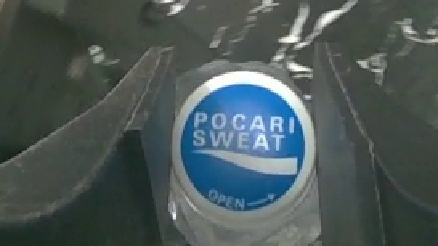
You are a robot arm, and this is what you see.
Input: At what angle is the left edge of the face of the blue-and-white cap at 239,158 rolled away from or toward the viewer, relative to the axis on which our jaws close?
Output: 6° away
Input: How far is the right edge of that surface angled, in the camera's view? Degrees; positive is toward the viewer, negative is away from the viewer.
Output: 7
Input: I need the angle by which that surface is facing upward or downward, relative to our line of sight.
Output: 4° down
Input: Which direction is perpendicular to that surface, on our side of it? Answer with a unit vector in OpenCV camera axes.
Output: (-0.15, 0.02, -0.99)
